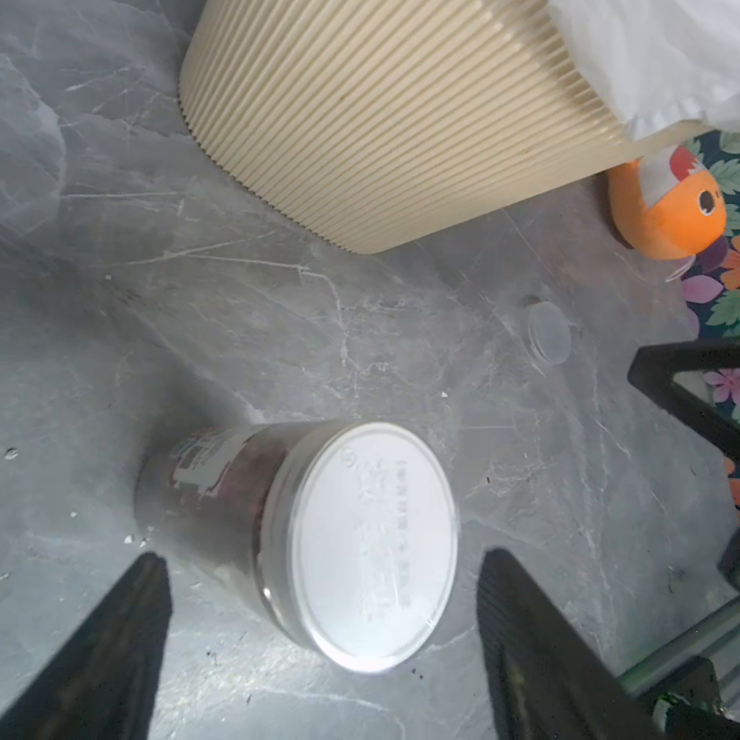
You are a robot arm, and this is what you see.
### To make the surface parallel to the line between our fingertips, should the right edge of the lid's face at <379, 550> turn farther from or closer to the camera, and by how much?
turn it closer to the camera by 31°

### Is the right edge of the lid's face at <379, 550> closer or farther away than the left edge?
farther away

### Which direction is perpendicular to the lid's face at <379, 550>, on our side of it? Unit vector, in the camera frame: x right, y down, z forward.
x=0.58, y=-0.08, z=-0.81

